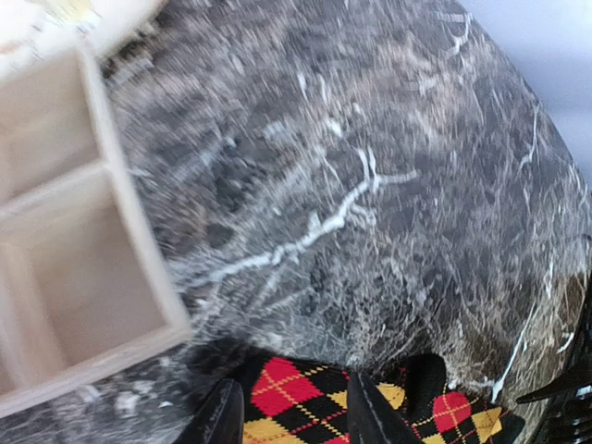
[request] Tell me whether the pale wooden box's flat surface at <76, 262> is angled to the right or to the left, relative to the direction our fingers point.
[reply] Right
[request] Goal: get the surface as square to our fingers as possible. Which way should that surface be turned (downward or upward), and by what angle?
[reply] Turn it 38 deg down
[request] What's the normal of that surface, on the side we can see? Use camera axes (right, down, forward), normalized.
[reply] x=0.32, y=-0.24, z=-0.92
